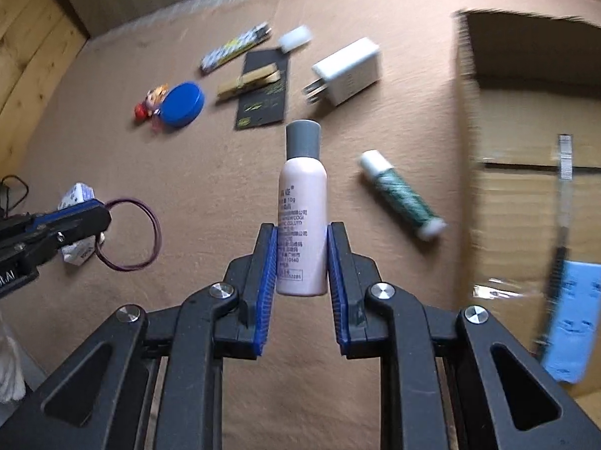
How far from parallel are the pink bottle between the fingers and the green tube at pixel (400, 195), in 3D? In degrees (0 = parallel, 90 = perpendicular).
35 degrees
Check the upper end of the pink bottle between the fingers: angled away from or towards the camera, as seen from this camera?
Away
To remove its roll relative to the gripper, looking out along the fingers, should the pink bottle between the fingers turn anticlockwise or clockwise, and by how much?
Turn it anticlockwise by 1 degree
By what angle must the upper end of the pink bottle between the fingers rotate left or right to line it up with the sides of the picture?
Turn it left by 1 degree
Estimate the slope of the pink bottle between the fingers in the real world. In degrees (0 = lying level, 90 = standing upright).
2 degrees
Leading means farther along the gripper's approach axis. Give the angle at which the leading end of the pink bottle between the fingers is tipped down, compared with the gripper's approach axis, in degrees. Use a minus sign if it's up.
-49
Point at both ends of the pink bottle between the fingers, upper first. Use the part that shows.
(303, 120) and (299, 296)
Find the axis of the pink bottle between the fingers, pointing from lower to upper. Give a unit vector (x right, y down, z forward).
(0.02, -0.98, 0.22)
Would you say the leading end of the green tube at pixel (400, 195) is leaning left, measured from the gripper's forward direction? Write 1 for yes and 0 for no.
1
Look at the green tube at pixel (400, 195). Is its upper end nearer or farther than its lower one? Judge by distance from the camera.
Farther
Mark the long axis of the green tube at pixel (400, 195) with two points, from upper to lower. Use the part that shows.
(362, 154) and (437, 237)
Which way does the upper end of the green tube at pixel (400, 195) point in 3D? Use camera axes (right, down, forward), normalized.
(-0.52, -0.77, 0.37)
